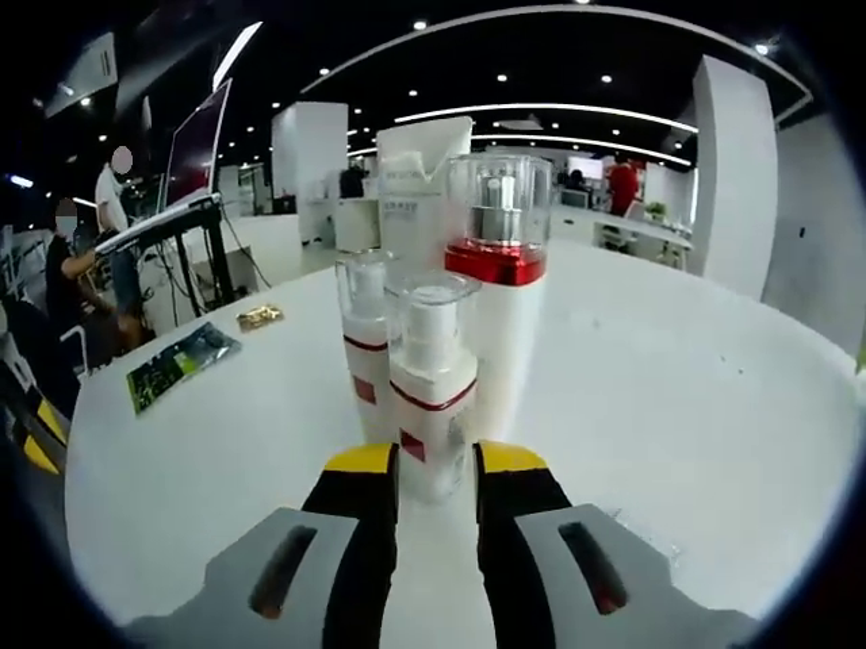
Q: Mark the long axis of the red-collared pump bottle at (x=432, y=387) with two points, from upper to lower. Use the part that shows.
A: (x=428, y=270) and (x=437, y=502)
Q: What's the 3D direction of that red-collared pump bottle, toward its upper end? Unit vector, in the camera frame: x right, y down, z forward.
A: [-0.03, -0.94, -0.33]
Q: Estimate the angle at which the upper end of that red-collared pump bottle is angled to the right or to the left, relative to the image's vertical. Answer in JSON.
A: {"direction": "left", "degrees": 2}
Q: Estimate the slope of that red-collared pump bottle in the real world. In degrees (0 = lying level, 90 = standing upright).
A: 82°
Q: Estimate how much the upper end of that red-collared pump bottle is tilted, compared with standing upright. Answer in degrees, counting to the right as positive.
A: -1
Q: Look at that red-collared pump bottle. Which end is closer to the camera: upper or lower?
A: the upper end
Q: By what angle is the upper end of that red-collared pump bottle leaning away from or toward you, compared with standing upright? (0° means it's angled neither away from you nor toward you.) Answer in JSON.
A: {"direction": "away", "degrees": 8}
